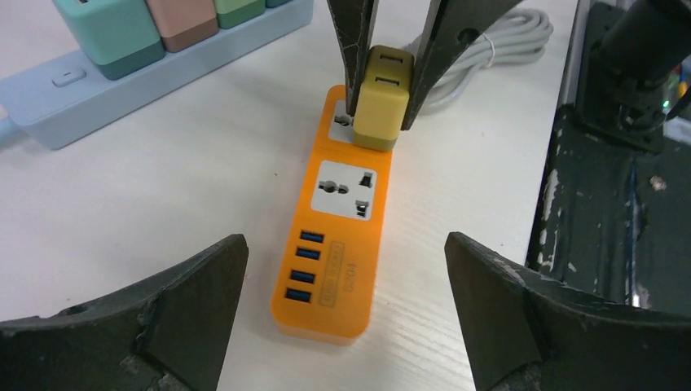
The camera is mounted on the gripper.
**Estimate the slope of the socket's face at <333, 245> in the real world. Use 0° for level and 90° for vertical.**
1°

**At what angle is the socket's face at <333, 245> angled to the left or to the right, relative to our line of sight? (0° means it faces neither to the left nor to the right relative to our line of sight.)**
5° right

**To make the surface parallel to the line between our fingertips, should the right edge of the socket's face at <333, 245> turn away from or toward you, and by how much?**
Turn it 7° toward me

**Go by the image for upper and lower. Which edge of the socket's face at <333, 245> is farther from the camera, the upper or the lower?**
Upper

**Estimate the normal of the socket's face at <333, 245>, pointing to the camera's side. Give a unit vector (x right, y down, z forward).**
x=0.11, y=-0.47, z=-0.88

